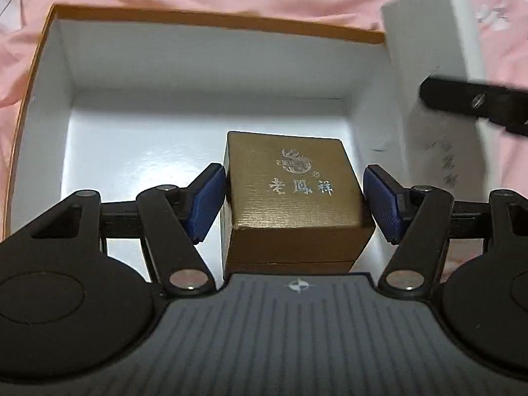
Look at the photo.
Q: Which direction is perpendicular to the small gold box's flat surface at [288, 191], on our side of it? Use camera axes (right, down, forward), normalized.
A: x=0.13, y=-0.60, z=-0.79
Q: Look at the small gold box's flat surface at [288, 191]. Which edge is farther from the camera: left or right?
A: Right
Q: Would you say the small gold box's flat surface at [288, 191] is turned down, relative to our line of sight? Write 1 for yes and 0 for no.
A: 0
